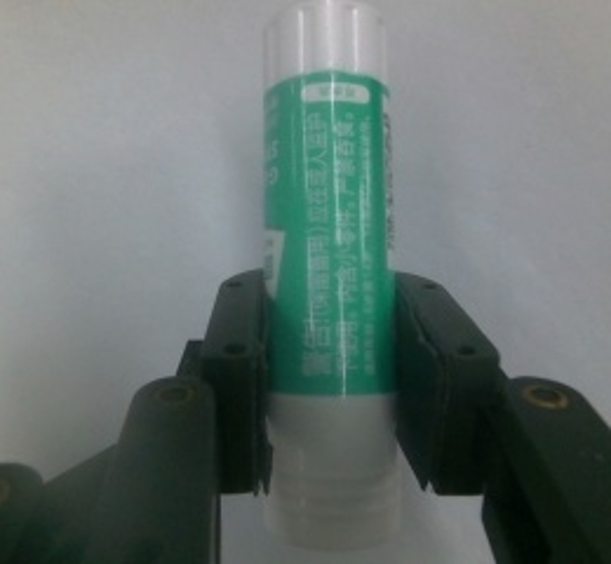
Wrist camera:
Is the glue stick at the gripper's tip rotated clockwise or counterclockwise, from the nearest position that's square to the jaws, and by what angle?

CCW by 1°.

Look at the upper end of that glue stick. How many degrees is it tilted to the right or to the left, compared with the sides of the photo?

0°.

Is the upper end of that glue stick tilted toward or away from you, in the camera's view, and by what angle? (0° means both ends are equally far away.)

Toward by 5°.

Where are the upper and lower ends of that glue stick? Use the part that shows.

(331, 0) and (329, 549)

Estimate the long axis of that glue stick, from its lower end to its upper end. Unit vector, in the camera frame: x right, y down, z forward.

[0.00, -1.00, -0.08]

